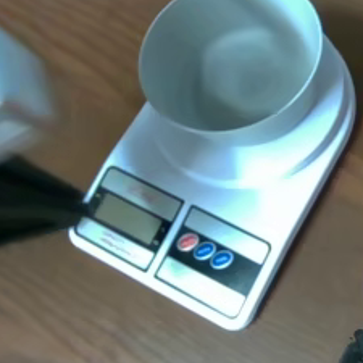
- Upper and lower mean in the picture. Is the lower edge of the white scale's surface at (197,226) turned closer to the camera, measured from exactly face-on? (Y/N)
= Y
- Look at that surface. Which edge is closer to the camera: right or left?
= The right edge
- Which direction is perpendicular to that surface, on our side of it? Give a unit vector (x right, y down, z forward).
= [-0.46, -0.26, -0.85]
